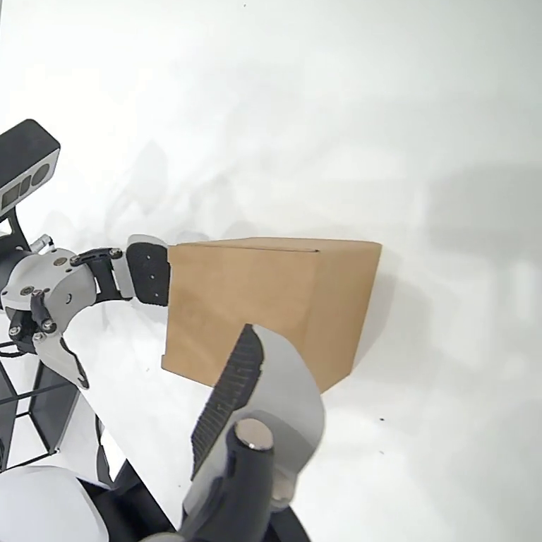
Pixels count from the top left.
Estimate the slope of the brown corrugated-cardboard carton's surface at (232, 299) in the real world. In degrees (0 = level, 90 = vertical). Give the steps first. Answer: Normal (right, down, forward): [-0.38, 0.07, -0.92]
Up: [-0.47, 0.05, -0.88]
Result: 6°.
